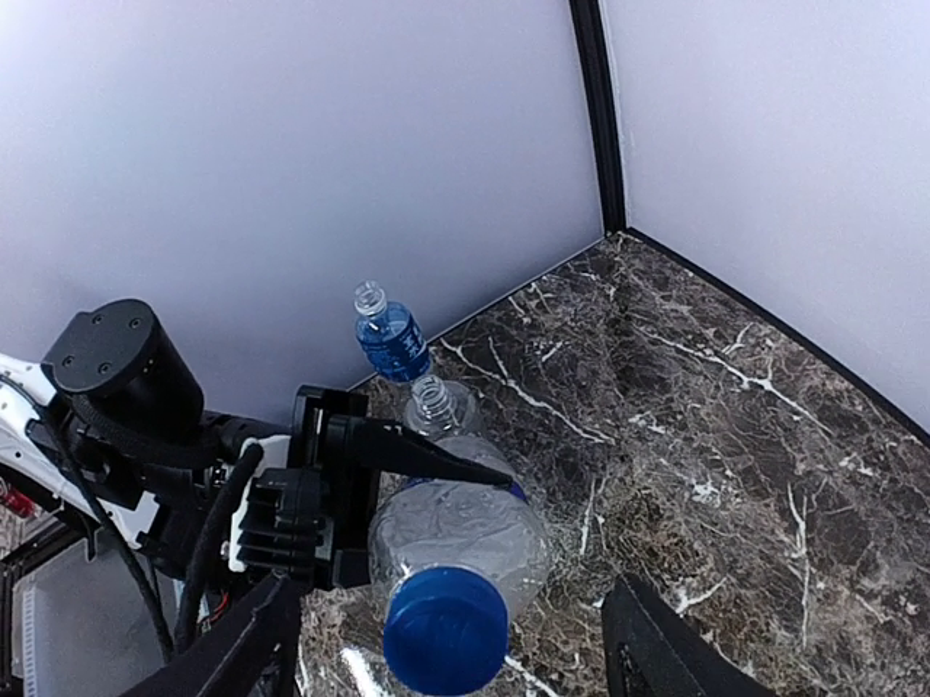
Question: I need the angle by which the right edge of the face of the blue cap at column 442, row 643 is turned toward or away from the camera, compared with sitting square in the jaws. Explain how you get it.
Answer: Normal (right, down, forward): [-0.02, -0.15, -0.99]
Line between the fingertips: [1.00, -0.01, 0.02]
Result: Toward by 2 degrees

